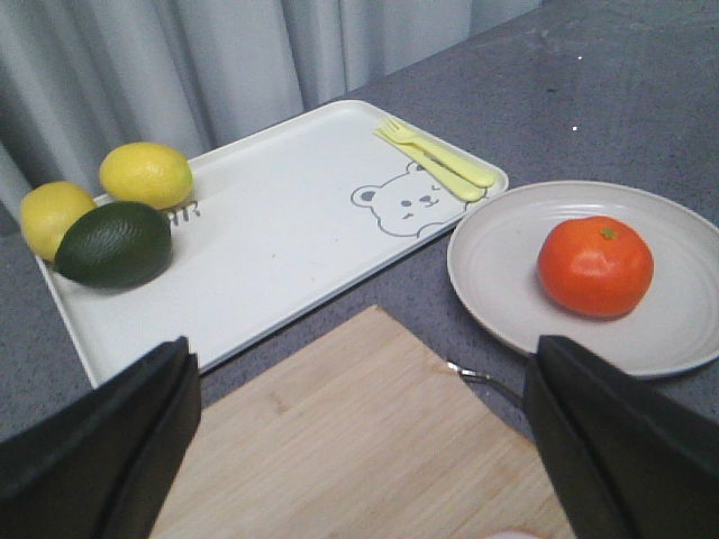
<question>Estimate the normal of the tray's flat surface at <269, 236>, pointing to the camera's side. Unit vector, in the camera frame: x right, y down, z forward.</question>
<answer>(-0.08, -0.74, -0.67)</answer>
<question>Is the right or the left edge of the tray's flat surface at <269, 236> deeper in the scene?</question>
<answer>the left edge</answer>
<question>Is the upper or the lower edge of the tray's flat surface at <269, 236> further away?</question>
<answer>the upper edge</answer>
